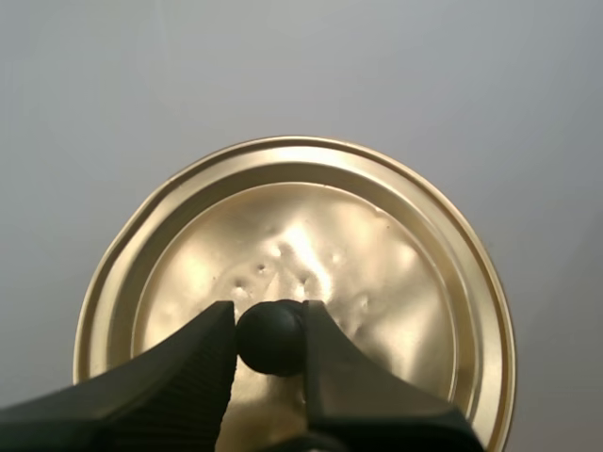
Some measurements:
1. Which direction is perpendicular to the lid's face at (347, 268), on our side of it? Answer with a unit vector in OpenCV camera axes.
[-0.13, -0.15, -0.98]
